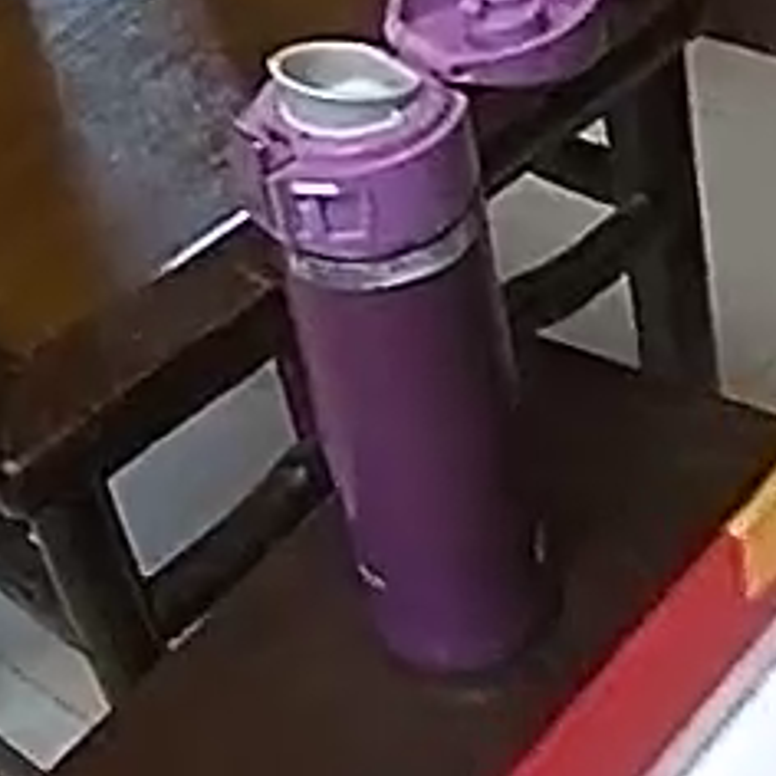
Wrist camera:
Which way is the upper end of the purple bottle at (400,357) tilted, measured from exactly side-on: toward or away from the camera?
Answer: Toward.
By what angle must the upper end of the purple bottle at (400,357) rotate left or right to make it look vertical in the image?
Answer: Turn it 12 degrees right.
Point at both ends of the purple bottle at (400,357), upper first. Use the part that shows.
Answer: (335,38) and (473,674)
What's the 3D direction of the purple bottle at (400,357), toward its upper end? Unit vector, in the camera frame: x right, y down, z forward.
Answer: (-0.17, -0.76, -0.62)
